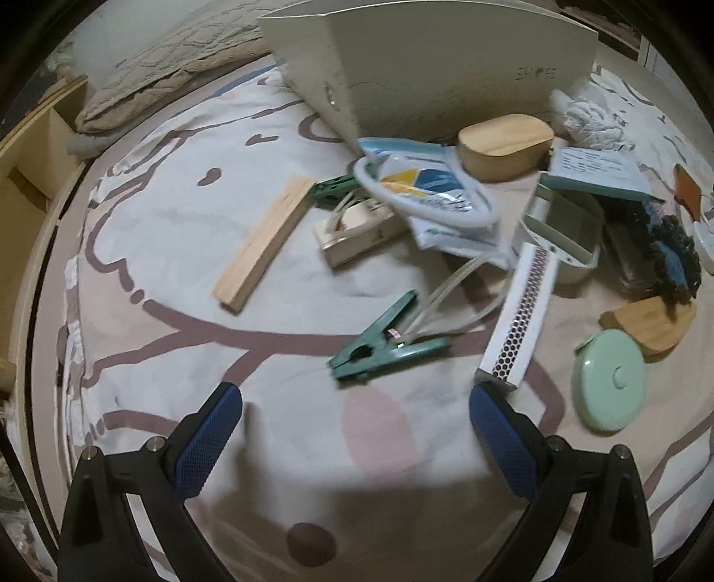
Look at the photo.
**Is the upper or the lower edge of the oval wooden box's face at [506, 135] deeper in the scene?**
upper

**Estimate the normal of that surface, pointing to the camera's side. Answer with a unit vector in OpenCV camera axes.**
x=-0.21, y=-0.40, z=-0.89

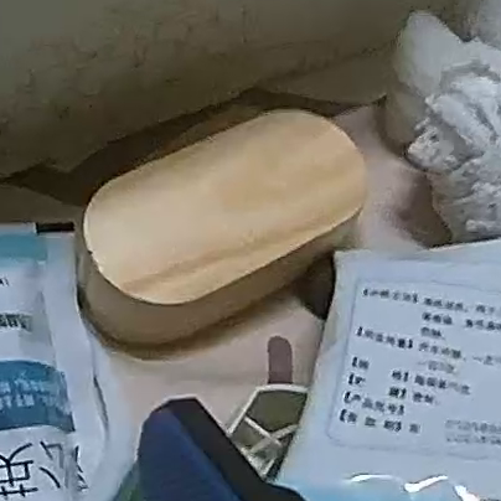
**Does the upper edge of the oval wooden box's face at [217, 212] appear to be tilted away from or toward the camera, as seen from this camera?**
away

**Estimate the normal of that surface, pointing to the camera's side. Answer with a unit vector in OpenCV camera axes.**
x=0.28, y=-0.50, z=-0.82

